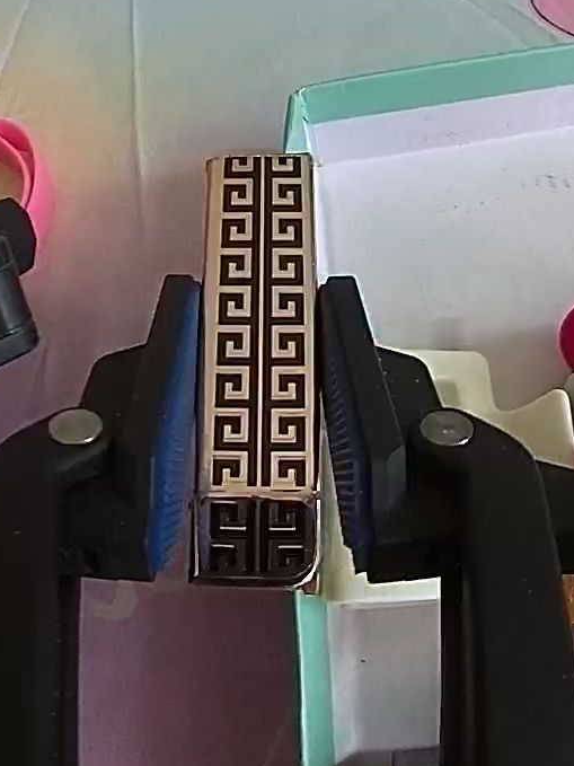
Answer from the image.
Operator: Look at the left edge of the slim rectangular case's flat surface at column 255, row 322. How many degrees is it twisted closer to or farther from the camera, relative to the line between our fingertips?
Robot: 4 degrees farther
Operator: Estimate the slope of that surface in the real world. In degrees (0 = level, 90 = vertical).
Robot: 7 degrees
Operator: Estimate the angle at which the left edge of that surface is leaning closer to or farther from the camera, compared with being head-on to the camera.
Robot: 4 degrees farther
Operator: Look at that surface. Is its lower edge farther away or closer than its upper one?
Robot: closer
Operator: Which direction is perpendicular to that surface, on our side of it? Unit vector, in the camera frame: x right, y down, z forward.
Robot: [-0.02, -0.29, -0.96]
